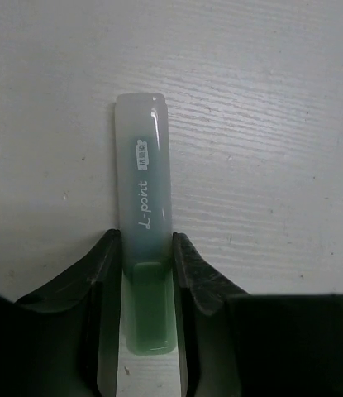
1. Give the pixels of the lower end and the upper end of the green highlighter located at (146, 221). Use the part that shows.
(152, 354) and (141, 93)
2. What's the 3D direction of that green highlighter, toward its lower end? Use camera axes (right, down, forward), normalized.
[0.04, 1.00, 0.00]
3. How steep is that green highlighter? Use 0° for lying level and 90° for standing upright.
3°.
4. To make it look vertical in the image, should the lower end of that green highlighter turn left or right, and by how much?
Turn it 2° left.
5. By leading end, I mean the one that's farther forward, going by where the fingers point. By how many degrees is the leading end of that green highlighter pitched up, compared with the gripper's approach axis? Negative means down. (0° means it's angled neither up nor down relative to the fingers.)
40
